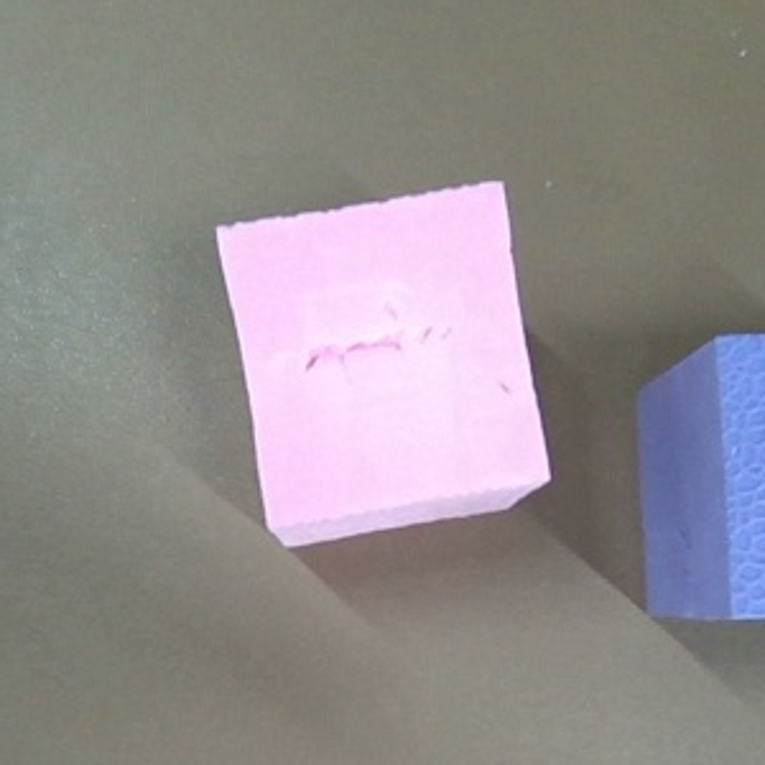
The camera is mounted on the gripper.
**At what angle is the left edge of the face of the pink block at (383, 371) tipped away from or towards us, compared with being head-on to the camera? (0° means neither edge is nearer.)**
Towards us by 2 degrees.

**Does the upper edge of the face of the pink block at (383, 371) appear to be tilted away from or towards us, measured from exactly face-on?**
Away from us.

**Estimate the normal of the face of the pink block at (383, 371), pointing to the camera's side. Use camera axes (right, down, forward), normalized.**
(0.03, -0.20, -0.98)

